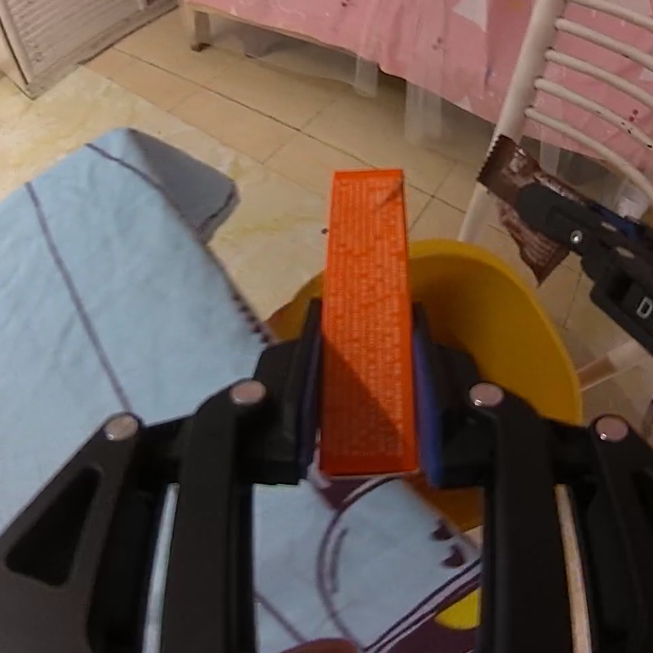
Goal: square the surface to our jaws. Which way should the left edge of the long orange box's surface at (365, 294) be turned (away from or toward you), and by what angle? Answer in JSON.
{"turn": "toward", "degrees": 1}
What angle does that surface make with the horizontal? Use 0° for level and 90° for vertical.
2 degrees.
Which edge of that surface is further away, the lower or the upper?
Upper.
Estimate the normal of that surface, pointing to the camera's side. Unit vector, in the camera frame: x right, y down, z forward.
(-0.08, -0.34, -0.94)
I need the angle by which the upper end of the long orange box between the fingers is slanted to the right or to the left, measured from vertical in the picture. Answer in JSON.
{"direction": "none", "degrees": 0}
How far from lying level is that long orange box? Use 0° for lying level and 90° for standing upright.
1 degree.
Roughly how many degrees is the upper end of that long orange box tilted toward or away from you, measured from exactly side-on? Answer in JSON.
{"direction": "away", "degrees": 23}
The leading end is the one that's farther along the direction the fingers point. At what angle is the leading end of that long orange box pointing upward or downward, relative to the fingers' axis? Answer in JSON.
{"direction": "up", "degrees": 40}
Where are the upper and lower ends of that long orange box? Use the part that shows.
(369, 168) and (366, 477)
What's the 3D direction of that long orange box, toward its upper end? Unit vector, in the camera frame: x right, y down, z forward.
(0.05, -0.94, 0.33)
